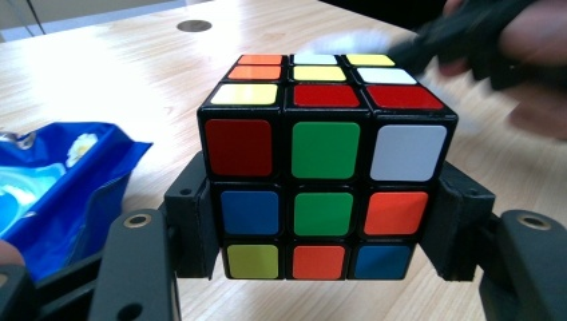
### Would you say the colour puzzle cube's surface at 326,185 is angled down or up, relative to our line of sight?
down

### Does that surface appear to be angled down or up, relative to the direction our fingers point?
down

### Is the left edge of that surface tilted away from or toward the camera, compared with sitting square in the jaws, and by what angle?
away from the camera by 2 degrees

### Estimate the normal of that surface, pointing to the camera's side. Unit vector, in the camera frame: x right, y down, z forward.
[-0.04, 0.44, -0.90]

